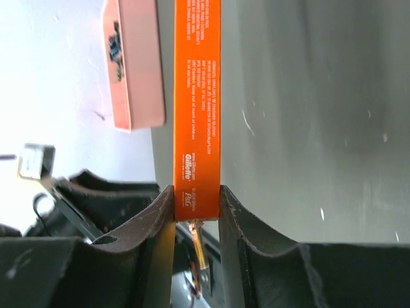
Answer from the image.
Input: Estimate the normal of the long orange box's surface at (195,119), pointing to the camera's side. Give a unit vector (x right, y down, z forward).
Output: x=0.05, y=-0.01, z=-1.00
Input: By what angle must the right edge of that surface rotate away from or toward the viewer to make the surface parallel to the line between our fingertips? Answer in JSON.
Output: {"turn": "toward", "degrees": 2}
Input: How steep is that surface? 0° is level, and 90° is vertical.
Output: 65°
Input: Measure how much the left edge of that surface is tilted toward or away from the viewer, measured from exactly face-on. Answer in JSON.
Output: {"direction": "none", "degrees": 0}
